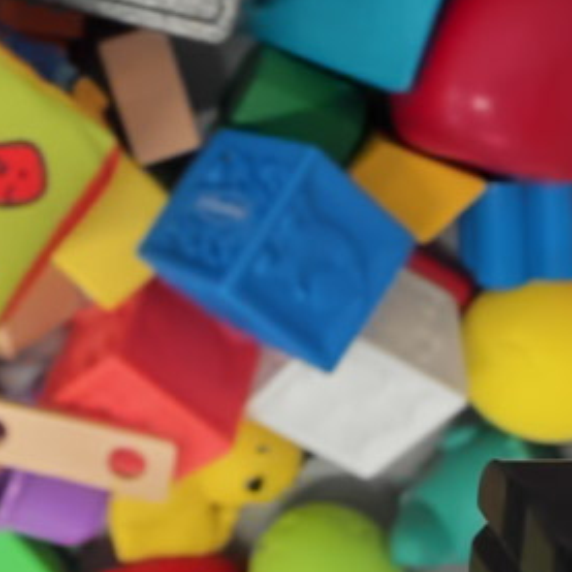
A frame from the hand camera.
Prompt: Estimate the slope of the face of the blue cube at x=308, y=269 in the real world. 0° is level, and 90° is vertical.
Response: 23 degrees

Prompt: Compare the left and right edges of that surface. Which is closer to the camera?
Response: the left edge

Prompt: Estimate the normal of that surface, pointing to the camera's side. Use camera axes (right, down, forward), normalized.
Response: (0.57, 0.26, -0.78)

